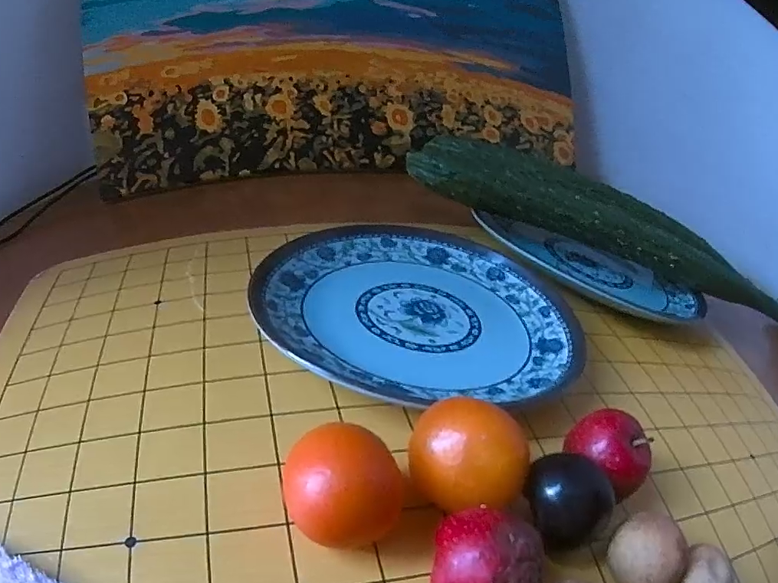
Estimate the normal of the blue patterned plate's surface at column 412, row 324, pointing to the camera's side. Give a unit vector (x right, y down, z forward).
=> (0.13, -0.86, -0.50)
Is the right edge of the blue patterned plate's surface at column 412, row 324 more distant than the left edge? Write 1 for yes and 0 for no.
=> 1
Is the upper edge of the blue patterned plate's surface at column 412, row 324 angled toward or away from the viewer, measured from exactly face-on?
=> Away.
